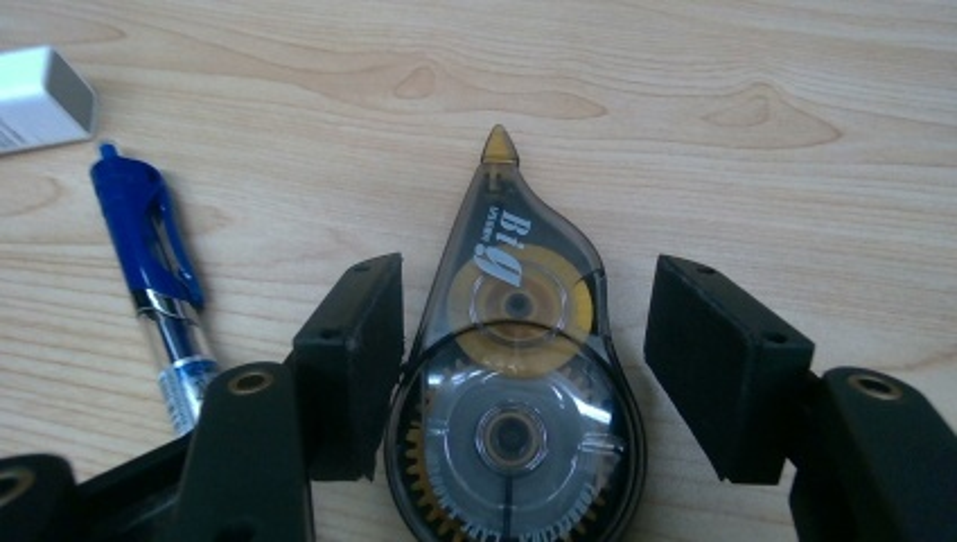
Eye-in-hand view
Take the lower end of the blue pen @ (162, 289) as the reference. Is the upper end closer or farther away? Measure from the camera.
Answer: farther away
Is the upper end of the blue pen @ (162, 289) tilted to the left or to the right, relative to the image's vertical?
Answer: left
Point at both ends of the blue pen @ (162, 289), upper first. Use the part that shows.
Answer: (118, 144) and (203, 426)
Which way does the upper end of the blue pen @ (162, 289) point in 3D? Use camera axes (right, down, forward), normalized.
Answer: (-0.50, -0.77, 0.39)
